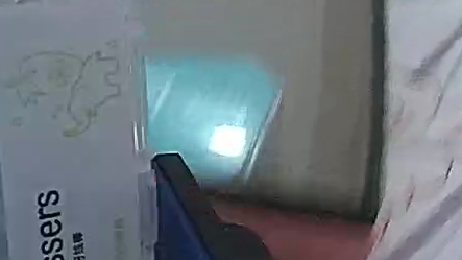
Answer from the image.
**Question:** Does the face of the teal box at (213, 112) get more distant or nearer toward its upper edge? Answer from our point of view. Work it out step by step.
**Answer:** Normal (right, down, forward): (-0.02, -0.61, -0.79)
Result: More distant.

